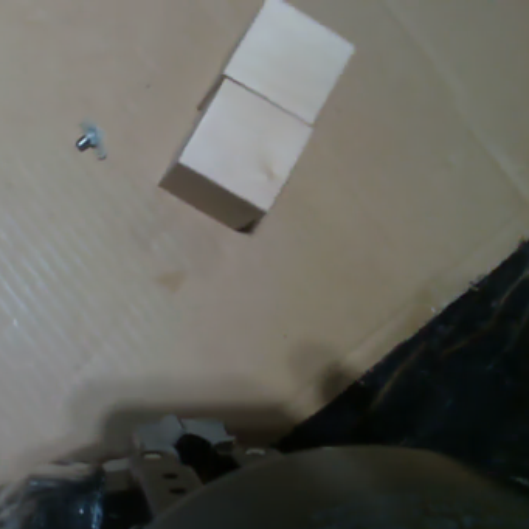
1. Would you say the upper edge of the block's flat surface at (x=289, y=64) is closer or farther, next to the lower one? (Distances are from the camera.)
farther
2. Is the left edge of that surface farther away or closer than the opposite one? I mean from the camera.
closer
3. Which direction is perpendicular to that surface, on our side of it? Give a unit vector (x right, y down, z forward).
[0.33, -0.15, -0.93]
